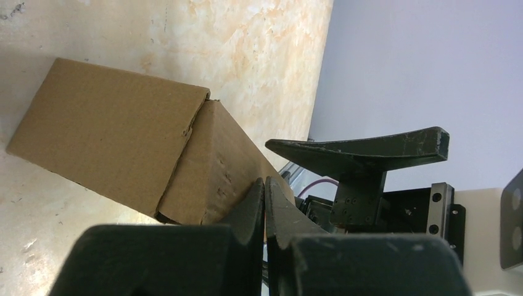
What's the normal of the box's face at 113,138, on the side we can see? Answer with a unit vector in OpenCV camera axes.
(-0.27, -0.30, -0.92)
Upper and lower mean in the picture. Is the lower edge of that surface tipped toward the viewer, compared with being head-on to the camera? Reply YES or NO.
YES
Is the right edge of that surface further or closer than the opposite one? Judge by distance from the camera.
Closer
